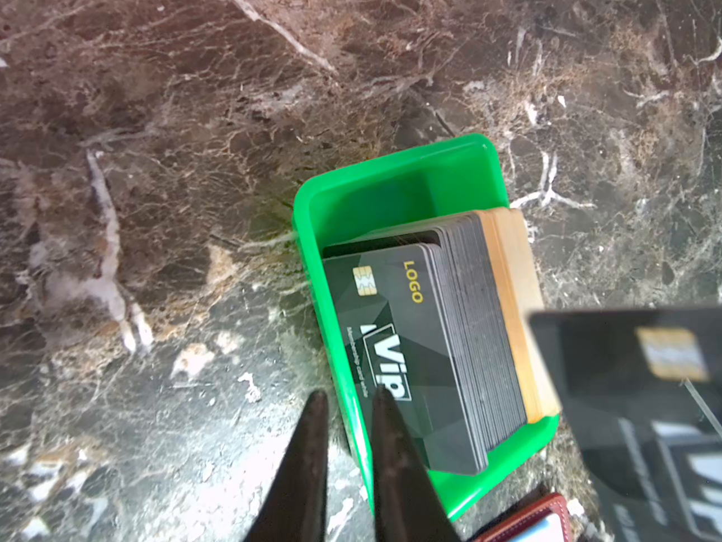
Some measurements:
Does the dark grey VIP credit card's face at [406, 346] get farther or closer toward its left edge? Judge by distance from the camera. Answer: Farther
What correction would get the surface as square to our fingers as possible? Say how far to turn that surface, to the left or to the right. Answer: Turn it right by 30 degrees
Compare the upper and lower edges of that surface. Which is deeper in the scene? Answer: Lower
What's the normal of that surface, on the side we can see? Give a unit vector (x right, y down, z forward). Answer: (-0.44, 0.31, -0.84)
